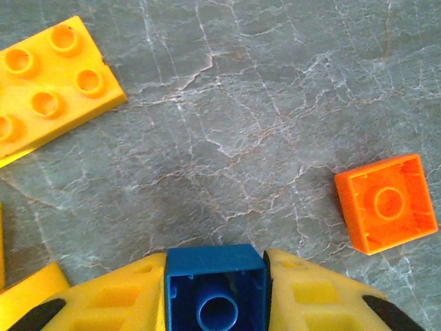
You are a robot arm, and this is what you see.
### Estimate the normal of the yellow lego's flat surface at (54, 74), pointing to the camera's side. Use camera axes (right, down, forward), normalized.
[0.16, 0.00, -0.99]

